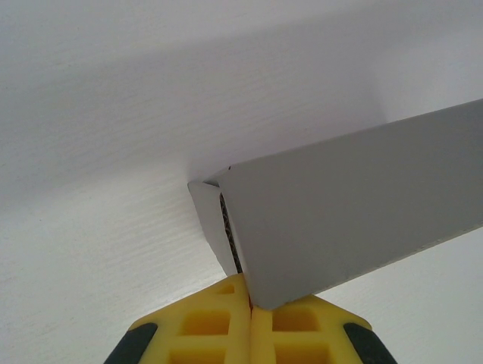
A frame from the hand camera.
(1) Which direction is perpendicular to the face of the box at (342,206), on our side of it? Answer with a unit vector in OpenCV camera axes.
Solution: (0.16, -0.40, -0.90)
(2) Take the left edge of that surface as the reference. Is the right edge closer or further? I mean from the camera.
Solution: further
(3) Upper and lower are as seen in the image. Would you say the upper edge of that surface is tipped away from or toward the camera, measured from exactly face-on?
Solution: away
